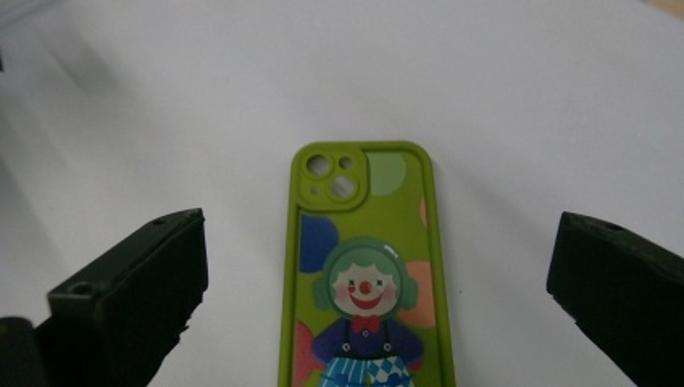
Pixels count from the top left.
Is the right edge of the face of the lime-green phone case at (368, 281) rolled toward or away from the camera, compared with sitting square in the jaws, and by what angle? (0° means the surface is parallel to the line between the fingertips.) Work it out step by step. Normal (right, down, forward): [-0.03, -0.38, -0.93]
Line between the fingertips: [1.00, 0.01, 0.01]
Result: toward the camera by 2 deg
